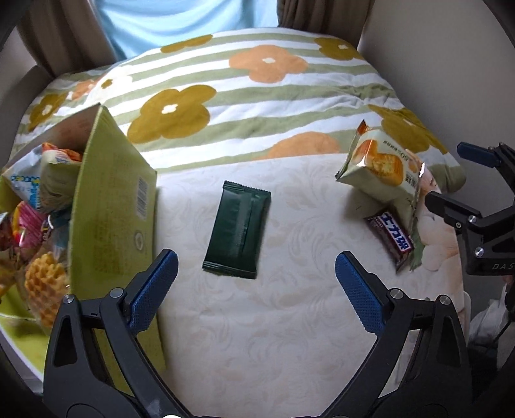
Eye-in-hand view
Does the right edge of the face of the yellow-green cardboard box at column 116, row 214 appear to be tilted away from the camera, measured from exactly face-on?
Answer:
Yes
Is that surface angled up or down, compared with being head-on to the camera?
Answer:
Up
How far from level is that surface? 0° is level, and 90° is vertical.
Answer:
89°
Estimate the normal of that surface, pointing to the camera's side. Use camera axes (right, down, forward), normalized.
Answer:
x=0.98, y=-0.16, z=0.08
